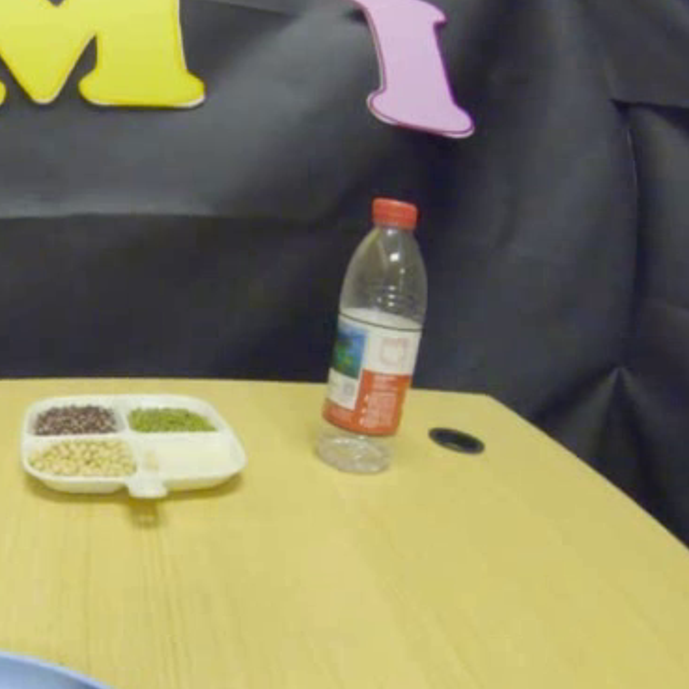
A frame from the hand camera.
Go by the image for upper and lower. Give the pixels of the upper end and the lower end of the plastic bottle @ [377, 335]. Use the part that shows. [395, 200] and [346, 471]
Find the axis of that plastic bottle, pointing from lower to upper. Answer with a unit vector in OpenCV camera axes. (0.18, -0.98, -0.11)
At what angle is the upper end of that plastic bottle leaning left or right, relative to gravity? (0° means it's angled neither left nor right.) 1° right
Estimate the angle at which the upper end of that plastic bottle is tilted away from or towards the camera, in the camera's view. 5° towards
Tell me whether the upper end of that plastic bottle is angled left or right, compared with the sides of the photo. right
